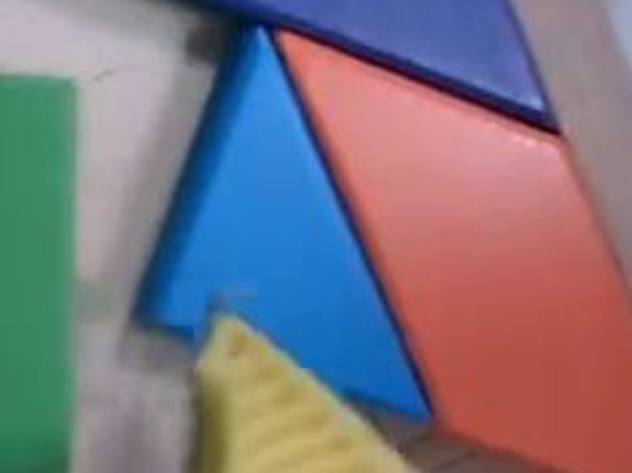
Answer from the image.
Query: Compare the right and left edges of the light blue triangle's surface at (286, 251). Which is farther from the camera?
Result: Right.
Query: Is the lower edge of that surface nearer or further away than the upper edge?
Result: Further away.
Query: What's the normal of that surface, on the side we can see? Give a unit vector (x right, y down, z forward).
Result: [0.31, 0.12, -0.94]
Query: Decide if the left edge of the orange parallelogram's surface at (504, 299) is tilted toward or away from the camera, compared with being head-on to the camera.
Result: Toward.
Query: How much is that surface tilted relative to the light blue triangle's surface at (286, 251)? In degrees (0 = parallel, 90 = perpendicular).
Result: 2 deg.
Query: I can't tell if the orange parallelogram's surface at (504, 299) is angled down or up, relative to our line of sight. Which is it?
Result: Down.
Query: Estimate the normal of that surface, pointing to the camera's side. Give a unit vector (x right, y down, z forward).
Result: [0.35, 0.12, -0.93]
